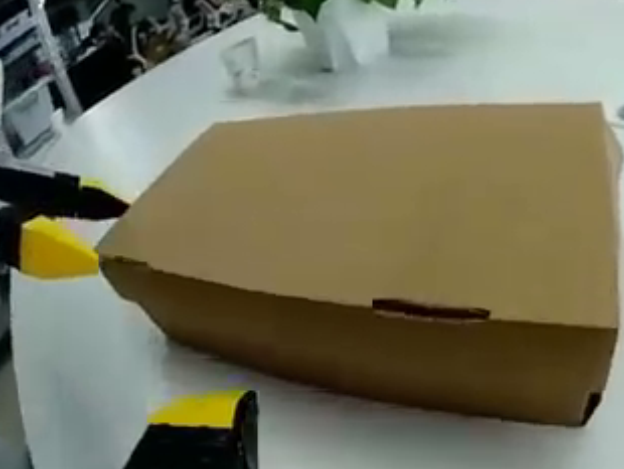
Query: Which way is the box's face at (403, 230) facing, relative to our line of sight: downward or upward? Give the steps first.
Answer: Normal (right, down, forward): (-0.36, -0.73, -0.58)
Result: Up.
